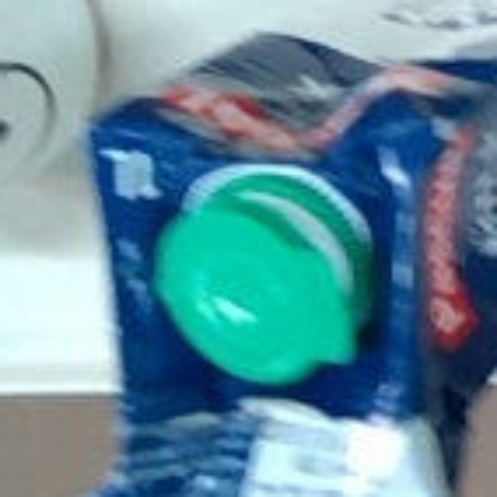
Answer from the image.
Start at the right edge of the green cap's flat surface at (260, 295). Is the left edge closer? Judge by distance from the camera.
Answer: No.
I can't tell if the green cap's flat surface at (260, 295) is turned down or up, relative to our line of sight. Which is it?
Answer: Down.
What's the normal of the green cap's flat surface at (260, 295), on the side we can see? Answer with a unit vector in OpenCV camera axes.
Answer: (-0.45, 0.31, -0.84)
